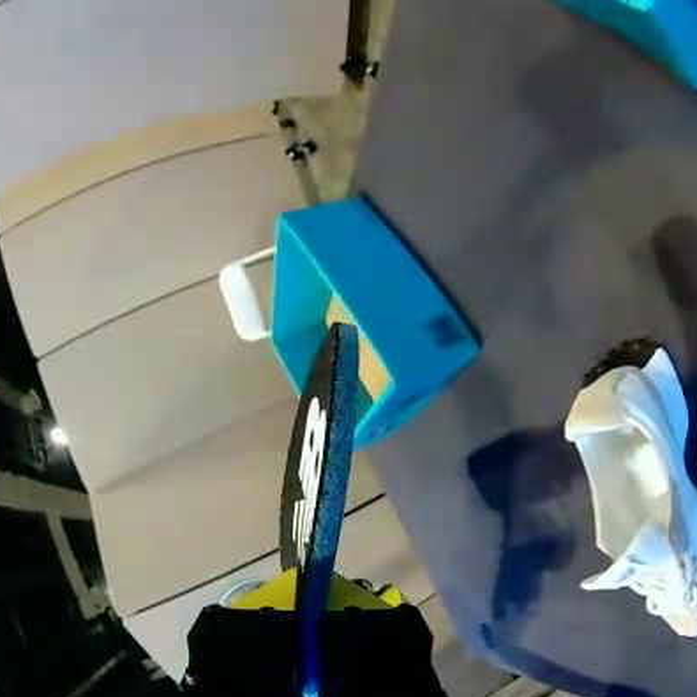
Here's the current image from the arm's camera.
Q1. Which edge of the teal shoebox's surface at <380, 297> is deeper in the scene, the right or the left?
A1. right

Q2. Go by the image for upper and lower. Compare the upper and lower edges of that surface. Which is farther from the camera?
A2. upper

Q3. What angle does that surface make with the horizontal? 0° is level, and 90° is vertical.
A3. 89°

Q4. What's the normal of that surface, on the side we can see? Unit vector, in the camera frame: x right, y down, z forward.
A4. (0.22, -0.50, -0.84)

